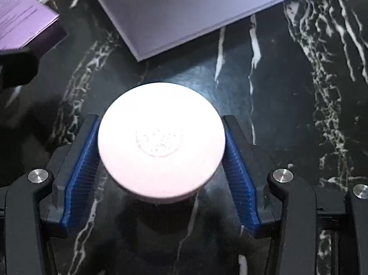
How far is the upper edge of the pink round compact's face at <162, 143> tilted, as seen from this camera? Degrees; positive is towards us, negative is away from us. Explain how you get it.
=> Normal (right, down, forward): [0.04, -0.36, -0.93]
Result: -20
